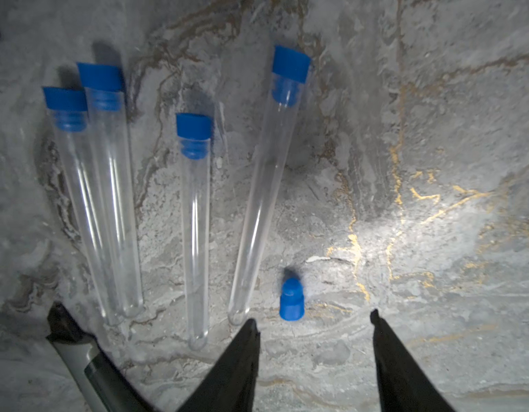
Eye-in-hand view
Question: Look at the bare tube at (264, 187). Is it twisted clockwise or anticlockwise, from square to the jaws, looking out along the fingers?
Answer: Clockwise

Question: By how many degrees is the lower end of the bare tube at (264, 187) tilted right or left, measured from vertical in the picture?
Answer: Left by 12°

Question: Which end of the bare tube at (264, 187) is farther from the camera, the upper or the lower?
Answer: Lower

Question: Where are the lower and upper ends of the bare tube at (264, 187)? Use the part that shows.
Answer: (234, 324) and (294, 50)

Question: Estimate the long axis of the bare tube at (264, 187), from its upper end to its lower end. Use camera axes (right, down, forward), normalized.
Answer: x=-0.20, y=0.88, z=0.43

